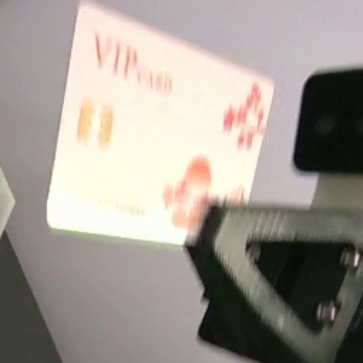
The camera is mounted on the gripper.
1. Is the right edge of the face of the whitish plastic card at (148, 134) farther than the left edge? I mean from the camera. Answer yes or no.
Yes.
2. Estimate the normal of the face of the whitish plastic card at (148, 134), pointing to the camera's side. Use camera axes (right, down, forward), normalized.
[0.76, 0.04, -0.65]
